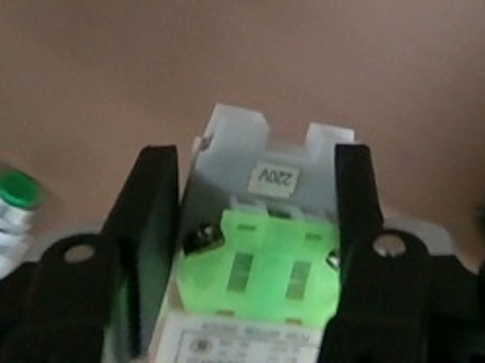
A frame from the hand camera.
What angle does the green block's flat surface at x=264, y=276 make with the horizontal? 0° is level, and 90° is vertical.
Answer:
12 degrees
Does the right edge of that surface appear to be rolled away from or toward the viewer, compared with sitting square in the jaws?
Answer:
away
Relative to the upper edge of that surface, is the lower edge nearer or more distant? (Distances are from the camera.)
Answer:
more distant
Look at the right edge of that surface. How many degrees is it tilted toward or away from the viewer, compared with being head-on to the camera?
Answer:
8 degrees away
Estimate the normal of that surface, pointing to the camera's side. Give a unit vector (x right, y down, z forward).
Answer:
[0.10, 0.29, -0.95]
